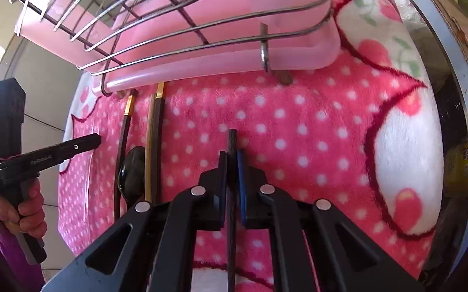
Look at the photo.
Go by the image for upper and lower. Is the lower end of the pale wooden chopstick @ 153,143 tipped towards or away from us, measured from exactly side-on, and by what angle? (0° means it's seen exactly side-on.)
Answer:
towards by 11 deg
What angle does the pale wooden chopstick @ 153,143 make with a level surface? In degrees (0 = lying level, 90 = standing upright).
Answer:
1 deg
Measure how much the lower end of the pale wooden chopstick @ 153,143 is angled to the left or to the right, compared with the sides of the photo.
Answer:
left by 4 deg
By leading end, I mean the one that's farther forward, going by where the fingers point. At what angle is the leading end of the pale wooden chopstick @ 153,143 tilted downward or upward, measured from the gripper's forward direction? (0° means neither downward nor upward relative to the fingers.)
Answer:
up by 54 deg
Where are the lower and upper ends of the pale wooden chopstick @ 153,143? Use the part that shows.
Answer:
152,204 and 160,81
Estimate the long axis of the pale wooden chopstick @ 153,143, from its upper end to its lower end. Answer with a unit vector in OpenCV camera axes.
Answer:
(0.04, 0.98, -0.17)
